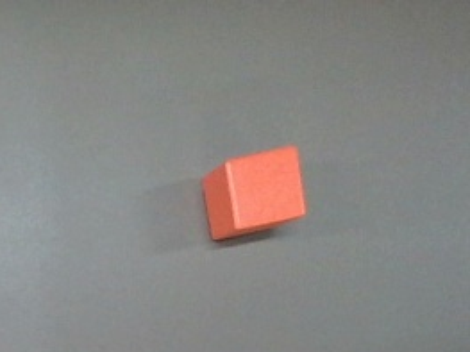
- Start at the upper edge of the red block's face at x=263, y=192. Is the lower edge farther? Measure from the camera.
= No.
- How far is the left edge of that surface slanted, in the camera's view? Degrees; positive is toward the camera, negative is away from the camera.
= 20
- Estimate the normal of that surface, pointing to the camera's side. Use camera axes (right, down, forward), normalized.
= x=0.30, y=-0.18, z=-0.94
